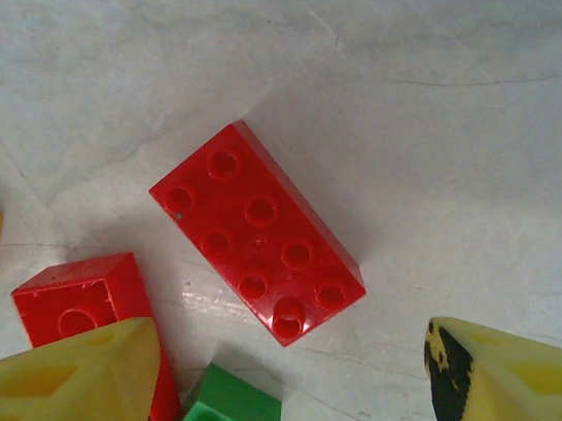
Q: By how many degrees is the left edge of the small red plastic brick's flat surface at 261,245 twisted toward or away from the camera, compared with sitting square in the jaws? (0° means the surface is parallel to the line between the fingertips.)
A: toward the camera by 2 degrees
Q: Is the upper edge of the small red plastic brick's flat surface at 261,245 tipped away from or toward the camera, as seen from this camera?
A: toward the camera
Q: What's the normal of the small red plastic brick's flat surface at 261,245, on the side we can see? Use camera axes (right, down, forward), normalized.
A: [0.03, 0.24, -0.97]
